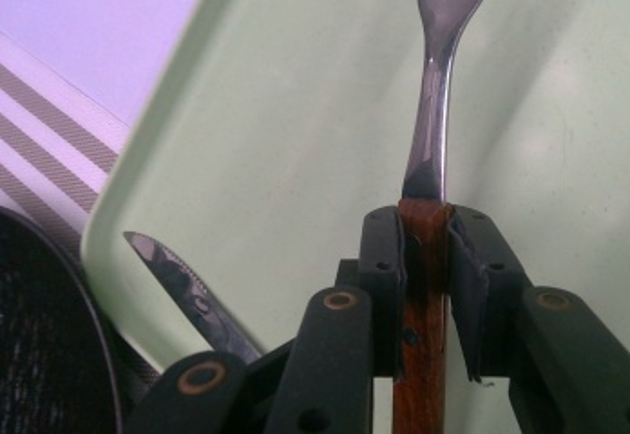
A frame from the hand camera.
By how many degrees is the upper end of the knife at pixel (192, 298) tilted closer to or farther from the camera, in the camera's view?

Farther by 26 degrees

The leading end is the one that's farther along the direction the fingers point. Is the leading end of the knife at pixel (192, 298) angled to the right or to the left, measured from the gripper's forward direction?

Left

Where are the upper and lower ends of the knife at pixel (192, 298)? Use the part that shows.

(131, 227) and (251, 365)

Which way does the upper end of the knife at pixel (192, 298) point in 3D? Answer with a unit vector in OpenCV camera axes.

(-0.67, -0.64, 0.38)

